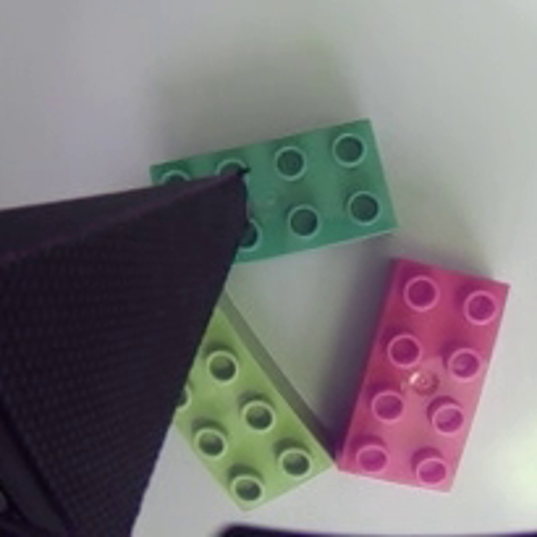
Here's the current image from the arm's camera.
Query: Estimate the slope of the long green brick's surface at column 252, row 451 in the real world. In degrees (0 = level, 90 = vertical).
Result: 4°
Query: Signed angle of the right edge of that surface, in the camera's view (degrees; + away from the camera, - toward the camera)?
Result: -6
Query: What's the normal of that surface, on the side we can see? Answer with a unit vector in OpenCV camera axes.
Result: x=-0.07, y=0.00, z=-1.00
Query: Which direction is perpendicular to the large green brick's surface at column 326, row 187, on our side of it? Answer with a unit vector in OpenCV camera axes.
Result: x=-0.12, y=-0.01, z=-0.99
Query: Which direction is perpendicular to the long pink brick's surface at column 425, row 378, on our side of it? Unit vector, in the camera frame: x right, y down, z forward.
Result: x=-0.13, y=0.05, z=-0.99
